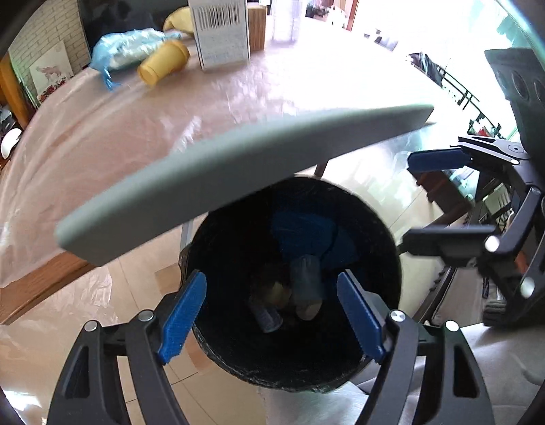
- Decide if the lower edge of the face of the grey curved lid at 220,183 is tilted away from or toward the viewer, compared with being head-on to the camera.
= away
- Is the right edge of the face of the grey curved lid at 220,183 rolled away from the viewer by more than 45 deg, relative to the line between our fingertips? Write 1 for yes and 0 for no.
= 0
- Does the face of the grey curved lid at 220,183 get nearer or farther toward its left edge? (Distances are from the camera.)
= nearer
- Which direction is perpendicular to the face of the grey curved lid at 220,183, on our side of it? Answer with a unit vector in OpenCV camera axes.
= [0.50, 0.76, -0.41]
